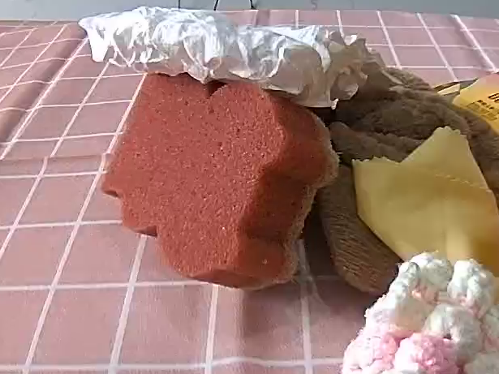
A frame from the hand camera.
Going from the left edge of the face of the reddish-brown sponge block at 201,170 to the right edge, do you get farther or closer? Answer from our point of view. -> Closer.
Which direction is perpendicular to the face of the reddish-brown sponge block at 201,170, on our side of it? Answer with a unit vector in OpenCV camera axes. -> [-0.73, -0.26, -0.64]
